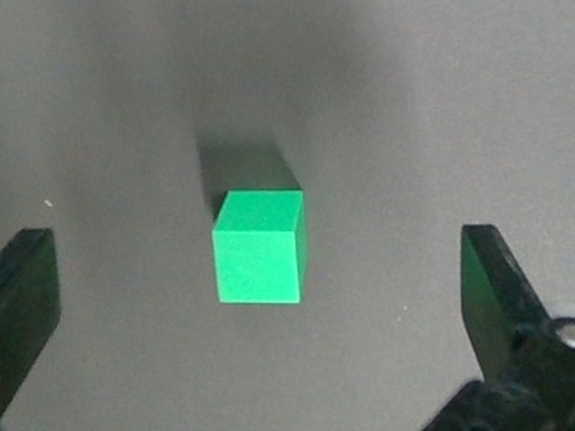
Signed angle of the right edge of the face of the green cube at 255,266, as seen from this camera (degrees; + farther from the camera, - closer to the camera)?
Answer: -8
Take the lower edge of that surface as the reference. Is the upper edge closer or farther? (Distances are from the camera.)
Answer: Closer.
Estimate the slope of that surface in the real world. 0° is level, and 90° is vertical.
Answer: 2°.
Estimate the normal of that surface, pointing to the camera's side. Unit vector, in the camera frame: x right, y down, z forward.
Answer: (-0.08, 0.50, -0.86)
